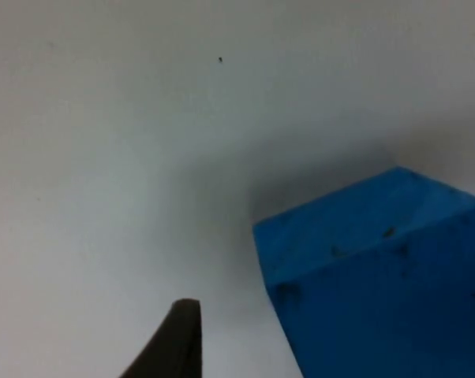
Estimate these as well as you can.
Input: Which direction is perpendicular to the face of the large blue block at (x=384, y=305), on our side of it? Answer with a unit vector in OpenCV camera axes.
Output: x=0.02, y=0.18, z=-0.98
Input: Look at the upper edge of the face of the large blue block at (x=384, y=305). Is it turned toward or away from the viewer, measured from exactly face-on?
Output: Toward.
